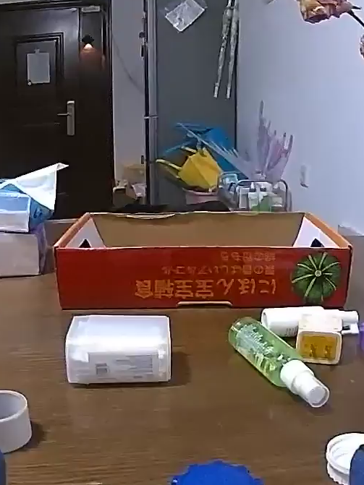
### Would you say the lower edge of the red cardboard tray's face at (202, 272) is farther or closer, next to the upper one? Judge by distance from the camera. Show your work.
Normal (right, down, forward): [0.01, 0.27, -0.96]
Result: farther

